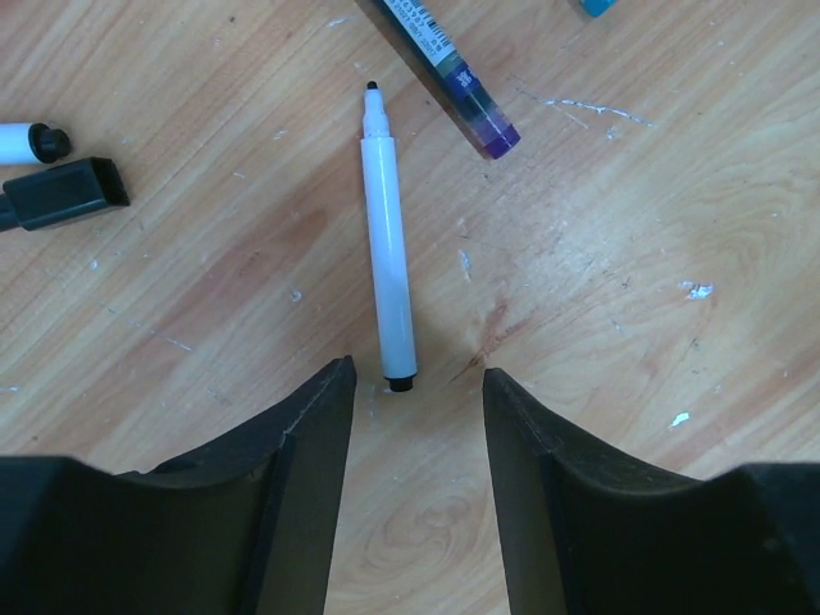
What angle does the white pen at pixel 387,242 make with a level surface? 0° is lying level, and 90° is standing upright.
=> 1 degree.
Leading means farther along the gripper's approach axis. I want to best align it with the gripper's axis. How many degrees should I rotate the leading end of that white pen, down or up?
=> Turn it 54 degrees down.
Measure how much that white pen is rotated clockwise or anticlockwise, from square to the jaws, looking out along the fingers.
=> 8 degrees anticlockwise.
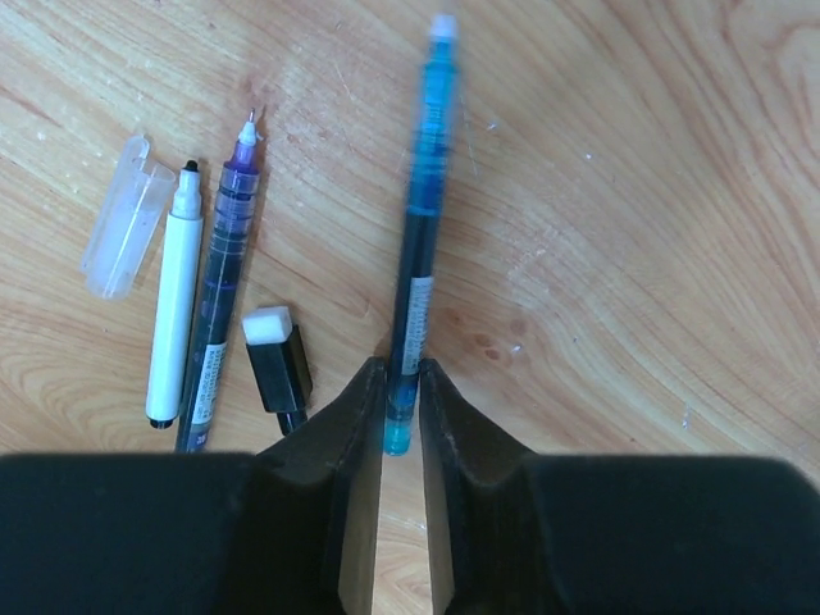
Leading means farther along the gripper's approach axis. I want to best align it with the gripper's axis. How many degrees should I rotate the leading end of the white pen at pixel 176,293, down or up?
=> Turn it 61 degrees down.
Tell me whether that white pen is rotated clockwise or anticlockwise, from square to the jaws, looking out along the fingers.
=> Clockwise.
